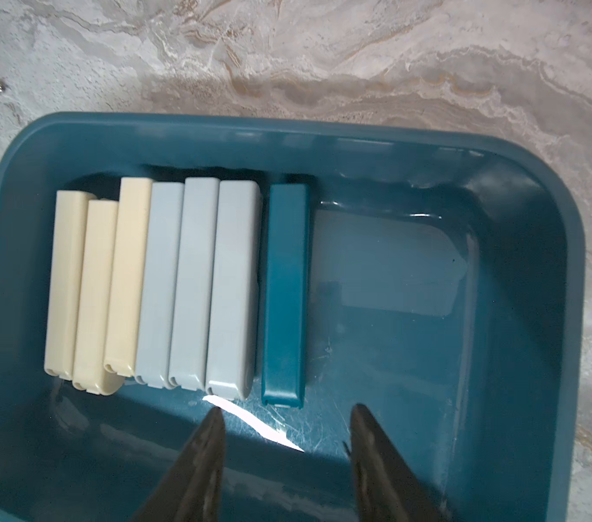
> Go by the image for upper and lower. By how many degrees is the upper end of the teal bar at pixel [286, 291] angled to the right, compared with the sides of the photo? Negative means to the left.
1
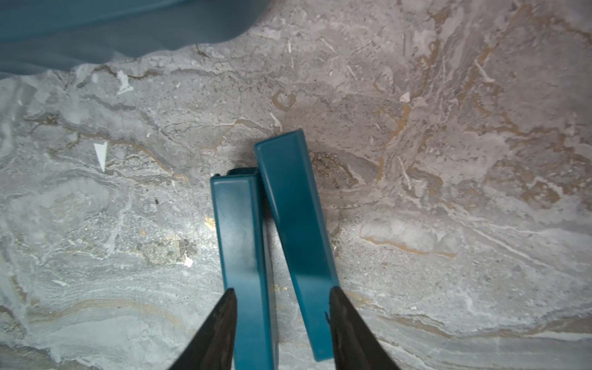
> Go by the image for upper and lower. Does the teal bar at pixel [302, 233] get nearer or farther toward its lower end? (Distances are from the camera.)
farther
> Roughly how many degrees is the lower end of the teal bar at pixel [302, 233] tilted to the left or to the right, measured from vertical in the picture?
right by 12°
